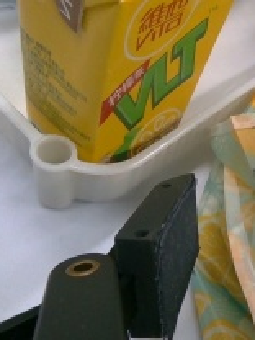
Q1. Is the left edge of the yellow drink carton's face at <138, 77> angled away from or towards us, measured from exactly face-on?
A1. Towards us.

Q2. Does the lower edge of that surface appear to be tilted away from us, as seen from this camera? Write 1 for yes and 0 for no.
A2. 1

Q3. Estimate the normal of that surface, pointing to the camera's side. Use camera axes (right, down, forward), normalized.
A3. (0.68, 0.66, -0.32)

